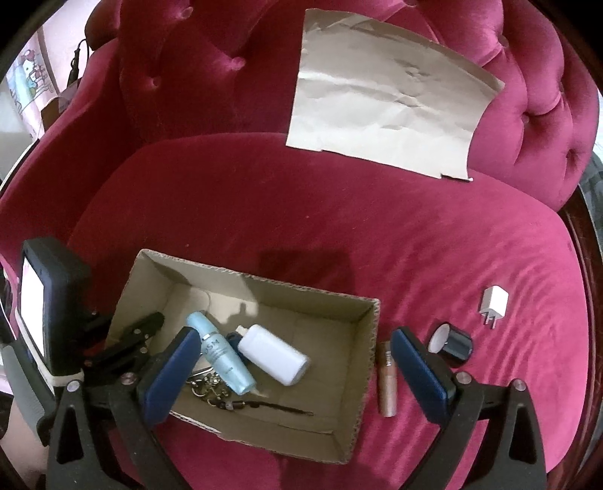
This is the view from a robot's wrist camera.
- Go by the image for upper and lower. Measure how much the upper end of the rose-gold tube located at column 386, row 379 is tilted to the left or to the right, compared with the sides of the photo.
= 3 degrees left
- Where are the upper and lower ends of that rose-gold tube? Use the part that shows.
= column 383, row 341 and column 388, row 417
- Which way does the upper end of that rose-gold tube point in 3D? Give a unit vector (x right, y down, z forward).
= [-0.06, -0.90, 0.43]
